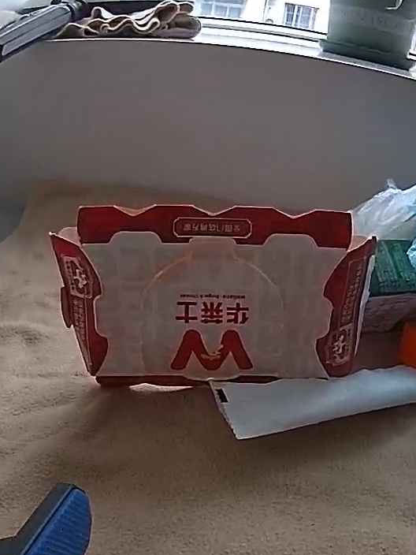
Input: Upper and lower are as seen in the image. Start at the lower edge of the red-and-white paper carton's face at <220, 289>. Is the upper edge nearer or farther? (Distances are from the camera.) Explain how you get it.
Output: Normal (right, down, forward): (-0.03, 0.32, -0.95)
Result: nearer
